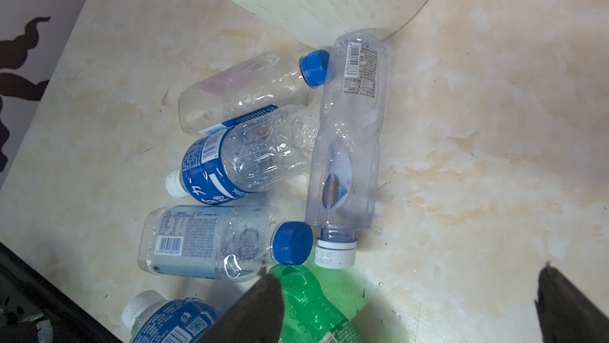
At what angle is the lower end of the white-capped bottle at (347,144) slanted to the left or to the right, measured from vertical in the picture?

To the left by 9°.

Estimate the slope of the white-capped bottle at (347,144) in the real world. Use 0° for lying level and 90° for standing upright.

1°.

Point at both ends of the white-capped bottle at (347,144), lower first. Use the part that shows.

(328,268) and (365,31)

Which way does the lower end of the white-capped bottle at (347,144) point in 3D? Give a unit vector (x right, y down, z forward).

[-0.15, 0.99, 0.03]

